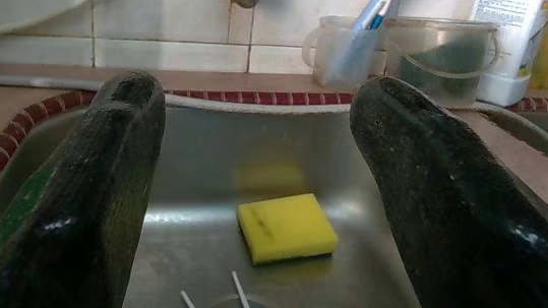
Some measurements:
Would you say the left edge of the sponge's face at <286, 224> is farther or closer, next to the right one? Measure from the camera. closer
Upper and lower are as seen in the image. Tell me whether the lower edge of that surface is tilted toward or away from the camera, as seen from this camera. toward
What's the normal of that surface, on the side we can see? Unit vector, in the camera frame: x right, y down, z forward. x=0.16, y=-0.70, z=-0.69
